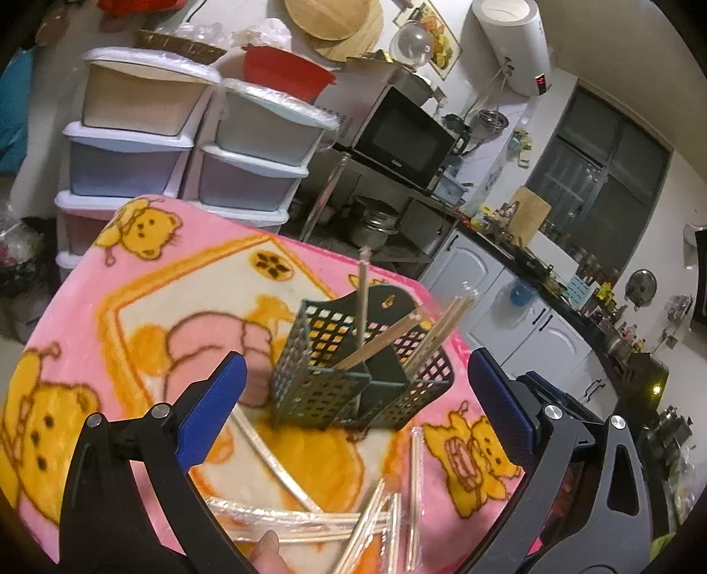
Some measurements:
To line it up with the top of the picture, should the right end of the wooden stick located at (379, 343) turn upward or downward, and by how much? Turn it 34° down
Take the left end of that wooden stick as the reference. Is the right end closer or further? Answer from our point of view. Closer
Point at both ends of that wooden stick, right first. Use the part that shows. (421, 313) and (336, 371)
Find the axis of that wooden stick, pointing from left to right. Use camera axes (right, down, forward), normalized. (0.59, -0.56, -0.58)
